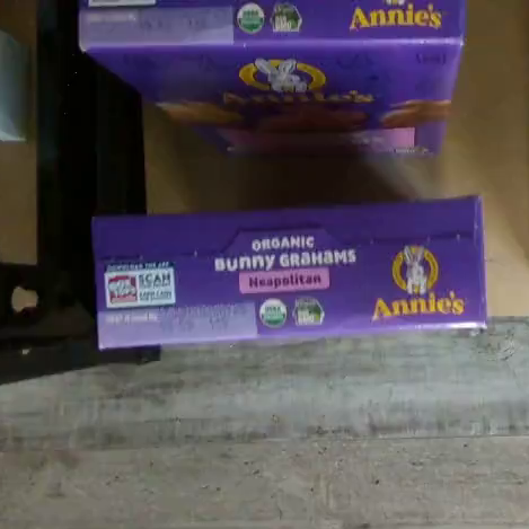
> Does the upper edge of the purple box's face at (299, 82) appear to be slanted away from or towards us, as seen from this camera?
Towards
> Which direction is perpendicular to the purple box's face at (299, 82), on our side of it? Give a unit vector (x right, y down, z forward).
(-0.02, 1.00, -0.06)
